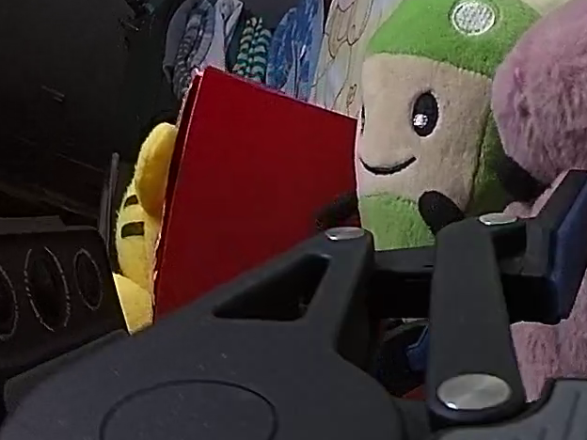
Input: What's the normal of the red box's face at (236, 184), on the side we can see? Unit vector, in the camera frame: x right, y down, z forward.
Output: (0.27, -0.14, -0.95)
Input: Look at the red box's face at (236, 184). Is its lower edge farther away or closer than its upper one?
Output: Closer
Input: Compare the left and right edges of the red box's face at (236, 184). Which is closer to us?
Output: Left
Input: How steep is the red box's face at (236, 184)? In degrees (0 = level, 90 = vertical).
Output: 88 degrees
